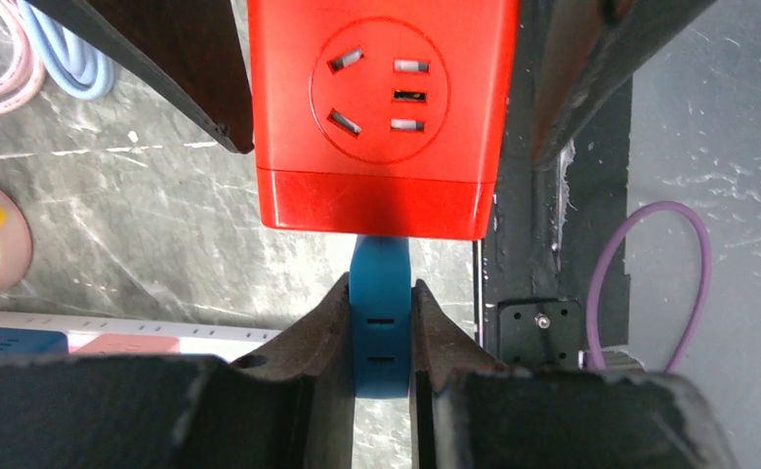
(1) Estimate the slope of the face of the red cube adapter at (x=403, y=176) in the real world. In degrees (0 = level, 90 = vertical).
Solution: 9 degrees.
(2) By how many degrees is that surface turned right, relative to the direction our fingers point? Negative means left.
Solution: 1
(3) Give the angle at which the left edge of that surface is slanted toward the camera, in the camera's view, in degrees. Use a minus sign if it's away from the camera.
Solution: 0
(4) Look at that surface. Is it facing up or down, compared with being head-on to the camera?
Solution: Down.
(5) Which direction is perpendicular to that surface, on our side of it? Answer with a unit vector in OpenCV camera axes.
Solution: [-0.05, 0.37, -0.93]
